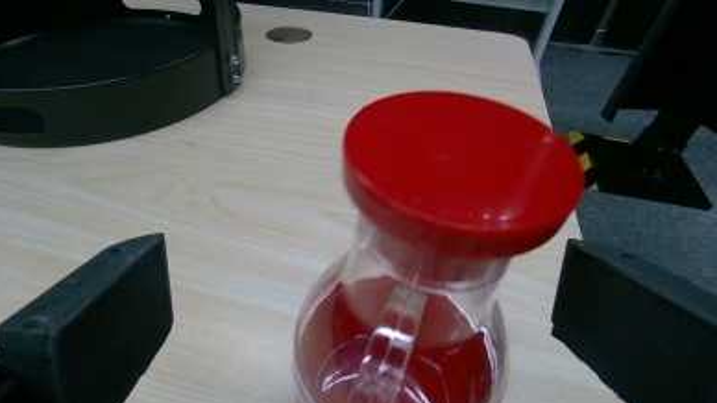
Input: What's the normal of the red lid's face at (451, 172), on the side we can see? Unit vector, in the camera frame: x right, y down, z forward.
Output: x=0.07, y=-0.73, z=-0.68
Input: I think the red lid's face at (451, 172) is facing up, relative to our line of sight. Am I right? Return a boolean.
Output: true
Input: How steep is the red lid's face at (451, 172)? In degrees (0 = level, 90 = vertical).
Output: 1 degree
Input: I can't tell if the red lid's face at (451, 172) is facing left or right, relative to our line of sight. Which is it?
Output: right
